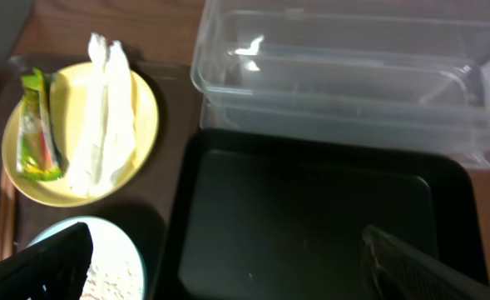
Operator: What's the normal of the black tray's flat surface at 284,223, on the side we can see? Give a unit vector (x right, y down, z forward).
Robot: [0.01, -0.36, -0.93]
